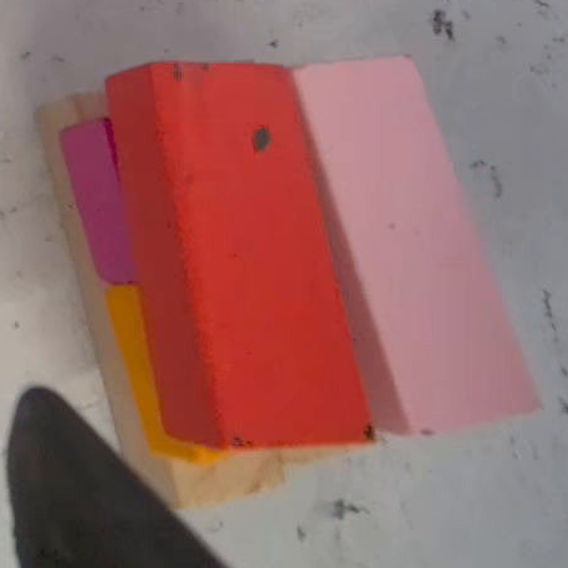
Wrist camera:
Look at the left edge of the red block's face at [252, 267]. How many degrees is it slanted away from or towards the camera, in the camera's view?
Towards by 40°.
